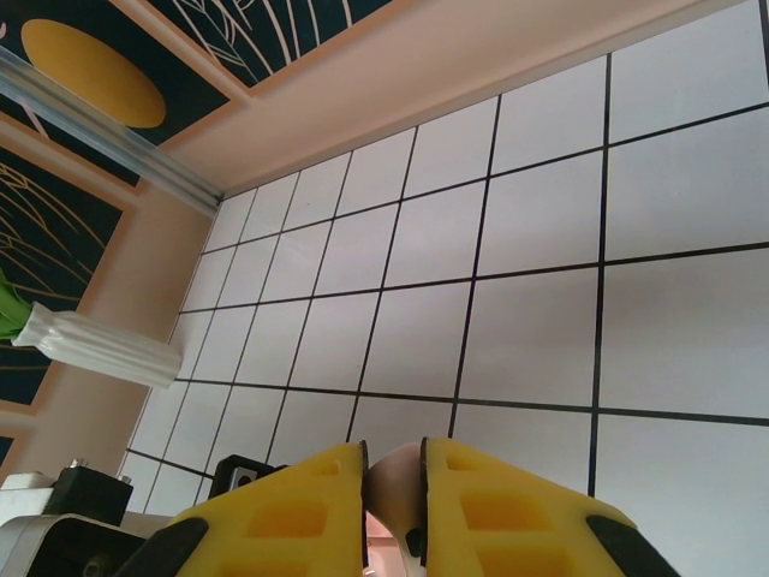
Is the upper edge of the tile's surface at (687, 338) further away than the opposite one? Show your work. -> Normal (right, down, forward): [-0.62, -0.41, -0.67]
Result: yes
